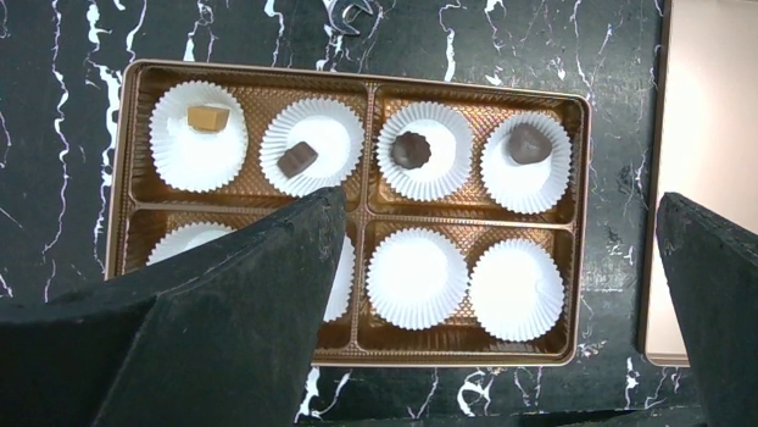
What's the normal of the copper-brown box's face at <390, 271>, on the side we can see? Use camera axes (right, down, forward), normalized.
[-0.11, 0.06, -0.99]
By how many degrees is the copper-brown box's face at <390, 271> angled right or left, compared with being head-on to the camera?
5° left.
